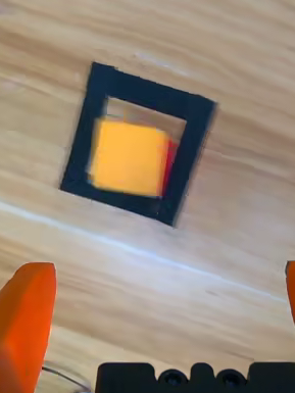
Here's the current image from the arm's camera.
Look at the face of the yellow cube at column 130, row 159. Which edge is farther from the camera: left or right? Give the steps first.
Normal (right, down, forward): (-0.19, 0.08, -0.98)
Result: The left edge
